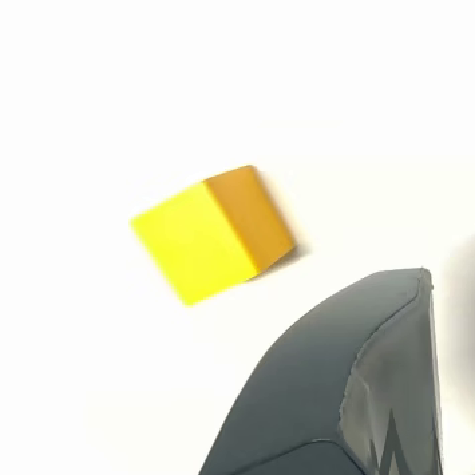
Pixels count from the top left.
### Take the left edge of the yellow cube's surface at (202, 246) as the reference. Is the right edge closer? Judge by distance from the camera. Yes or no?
yes

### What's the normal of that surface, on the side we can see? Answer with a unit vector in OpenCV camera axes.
(-0.45, 0.28, -0.85)

